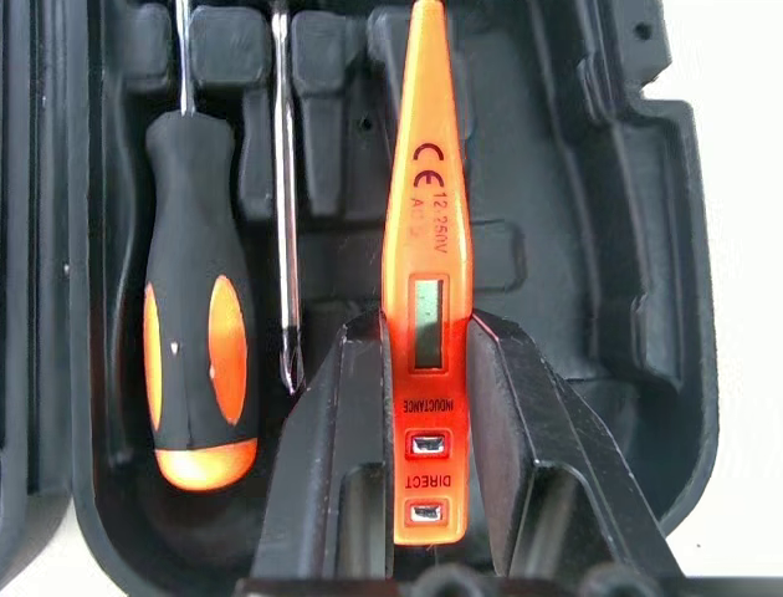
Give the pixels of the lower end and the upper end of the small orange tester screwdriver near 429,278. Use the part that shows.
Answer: 429,545 and 427,0
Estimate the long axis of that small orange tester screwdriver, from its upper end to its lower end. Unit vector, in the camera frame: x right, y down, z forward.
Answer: [0.00, 1.00, 0.02]
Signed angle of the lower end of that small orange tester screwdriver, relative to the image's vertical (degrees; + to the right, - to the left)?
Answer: 0
